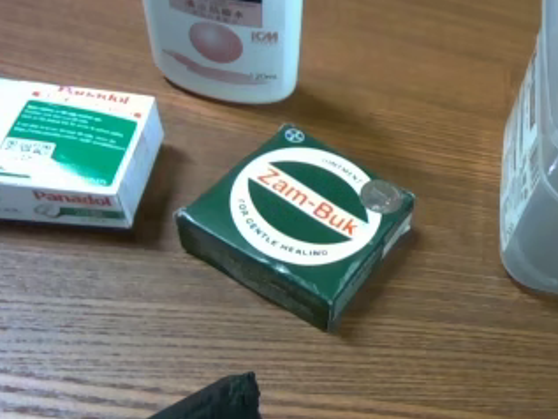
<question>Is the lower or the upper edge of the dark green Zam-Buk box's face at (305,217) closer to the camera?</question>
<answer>The lower edge</answer>
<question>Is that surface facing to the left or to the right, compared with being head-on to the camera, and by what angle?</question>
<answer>To the right by 5 degrees</answer>
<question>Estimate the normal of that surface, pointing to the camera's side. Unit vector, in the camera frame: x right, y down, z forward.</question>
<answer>x=0.04, y=-0.56, z=-0.83</answer>
